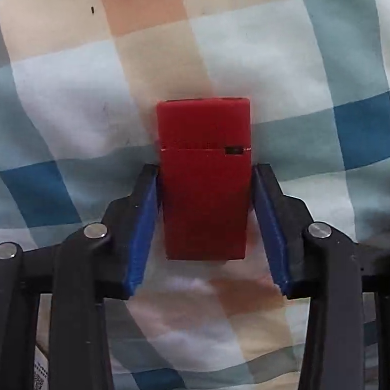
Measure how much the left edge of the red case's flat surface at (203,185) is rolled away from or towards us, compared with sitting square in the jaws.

away from us by 1 deg

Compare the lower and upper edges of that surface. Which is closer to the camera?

the upper edge

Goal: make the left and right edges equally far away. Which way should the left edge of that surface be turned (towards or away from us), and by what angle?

0 deg

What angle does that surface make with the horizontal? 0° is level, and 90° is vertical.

3 deg

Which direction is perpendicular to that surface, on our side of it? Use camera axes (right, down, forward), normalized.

(-0.03, 0.41, -0.91)

